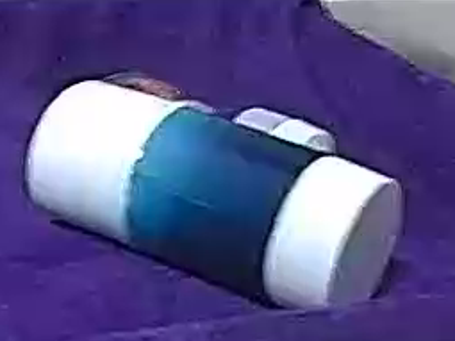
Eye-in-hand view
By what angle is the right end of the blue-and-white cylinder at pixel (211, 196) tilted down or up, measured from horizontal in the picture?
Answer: Down by 22°
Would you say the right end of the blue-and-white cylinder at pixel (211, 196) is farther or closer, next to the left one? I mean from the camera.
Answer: Closer
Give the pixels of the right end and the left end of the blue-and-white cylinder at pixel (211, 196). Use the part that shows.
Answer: (384, 273) and (34, 130)
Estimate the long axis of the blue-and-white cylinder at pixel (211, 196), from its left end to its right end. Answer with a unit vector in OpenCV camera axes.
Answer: (0.84, 0.34, -0.42)
